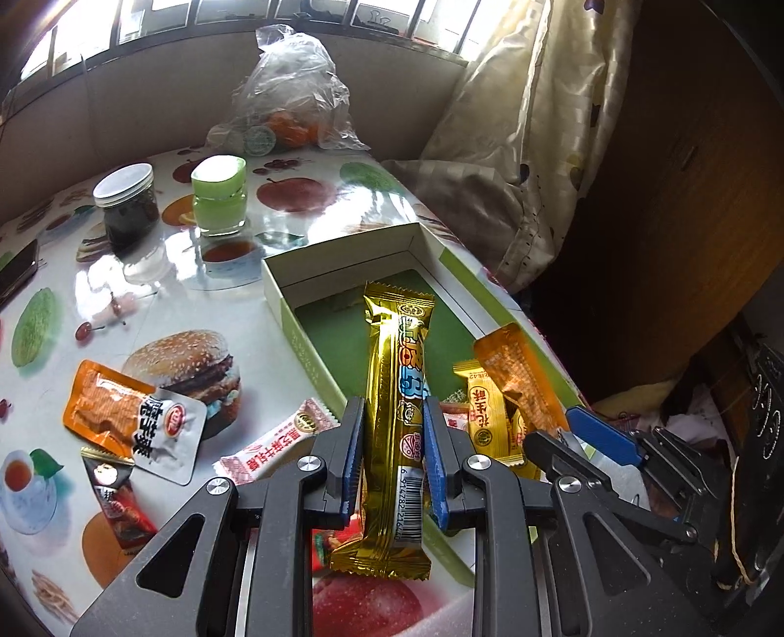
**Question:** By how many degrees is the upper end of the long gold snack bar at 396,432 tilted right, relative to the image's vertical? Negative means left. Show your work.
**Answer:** Ends: upper 400,283; lower 390,578
Result: 2

